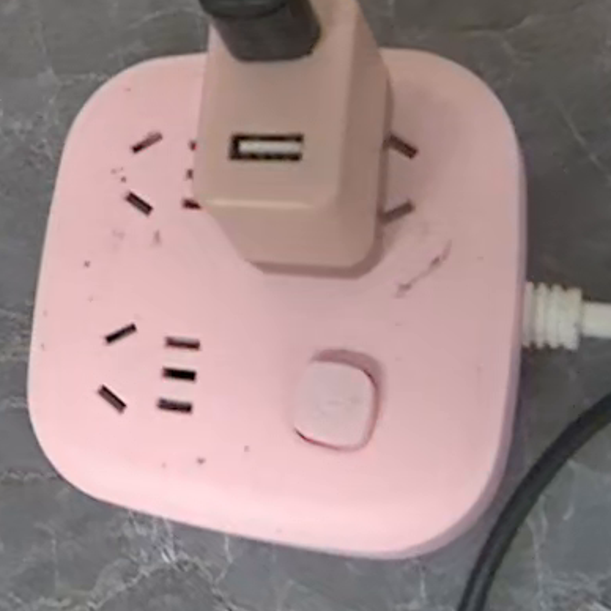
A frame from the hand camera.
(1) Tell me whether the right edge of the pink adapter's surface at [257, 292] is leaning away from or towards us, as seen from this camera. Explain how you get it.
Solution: Normal (right, down, forward): [-0.19, -0.23, -0.95]
Result: Towards
